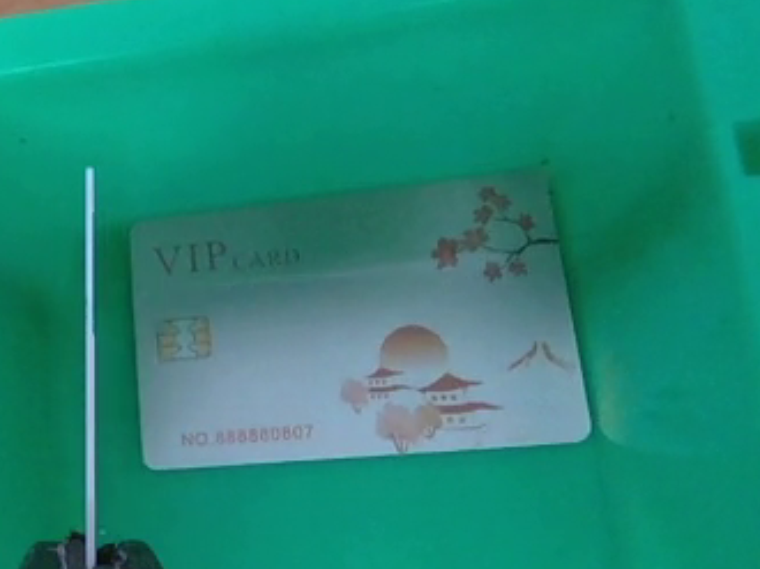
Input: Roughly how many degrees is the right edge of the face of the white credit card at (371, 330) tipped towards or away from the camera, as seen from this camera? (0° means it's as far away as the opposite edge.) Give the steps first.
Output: Normal (right, down, forward): x=0.02, y=-0.19, z=-0.98
Result: away by 1°
